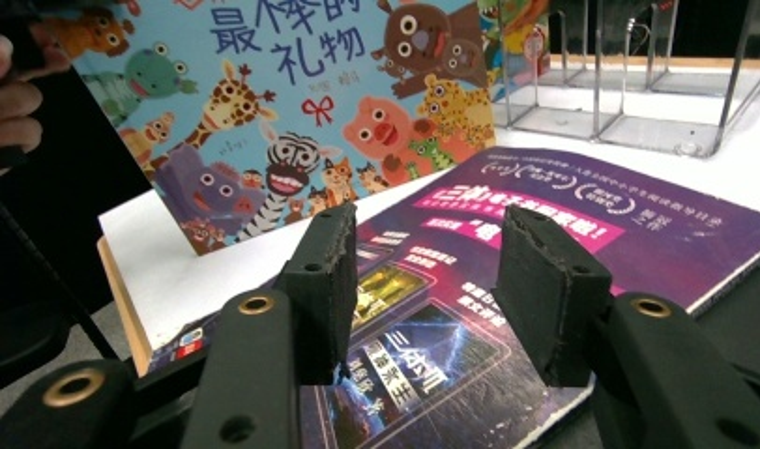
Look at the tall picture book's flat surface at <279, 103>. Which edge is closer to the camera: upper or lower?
the upper edge
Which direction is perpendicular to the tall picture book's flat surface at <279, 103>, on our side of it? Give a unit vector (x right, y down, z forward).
(0.21, 0.47, -0.86)
